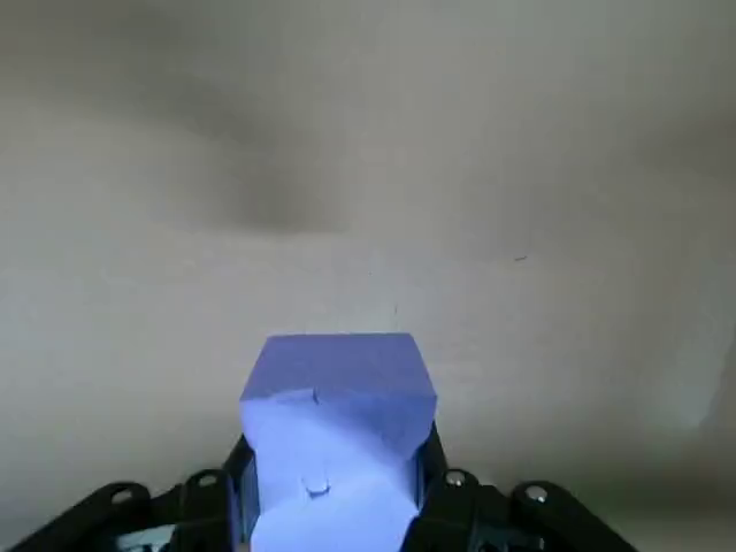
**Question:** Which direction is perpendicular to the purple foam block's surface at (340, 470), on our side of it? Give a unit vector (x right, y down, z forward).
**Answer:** (0.08, 0.13, -0.99)

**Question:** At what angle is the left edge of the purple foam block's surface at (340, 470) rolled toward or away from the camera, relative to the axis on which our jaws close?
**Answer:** 5 degrees toward

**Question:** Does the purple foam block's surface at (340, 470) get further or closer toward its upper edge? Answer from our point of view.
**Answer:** Closer

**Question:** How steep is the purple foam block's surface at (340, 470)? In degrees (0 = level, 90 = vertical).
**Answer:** 8 degrees

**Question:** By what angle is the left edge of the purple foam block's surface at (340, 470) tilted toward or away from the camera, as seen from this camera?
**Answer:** 2 degrees toward

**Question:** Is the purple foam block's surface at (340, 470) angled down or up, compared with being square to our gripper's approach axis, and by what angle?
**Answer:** 1 degree down

